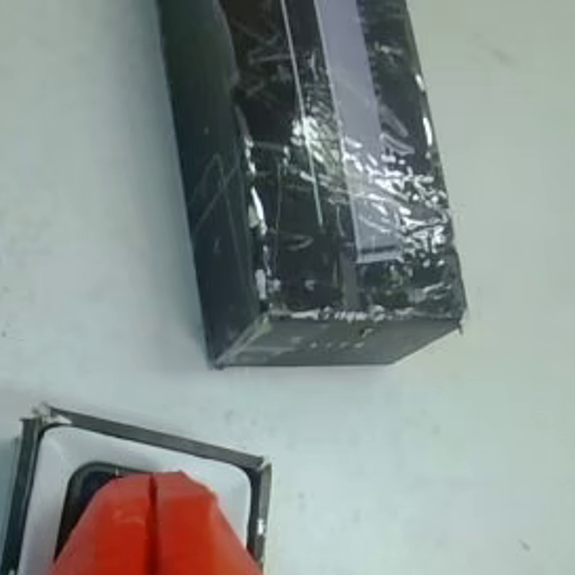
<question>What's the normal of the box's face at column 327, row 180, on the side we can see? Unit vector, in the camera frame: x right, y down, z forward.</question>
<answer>x=0.50, y=-0.44, z=-0.74</answer>
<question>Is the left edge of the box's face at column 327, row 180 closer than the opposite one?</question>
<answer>yes</answer>
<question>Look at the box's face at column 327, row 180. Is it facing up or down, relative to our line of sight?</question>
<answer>up</answer>
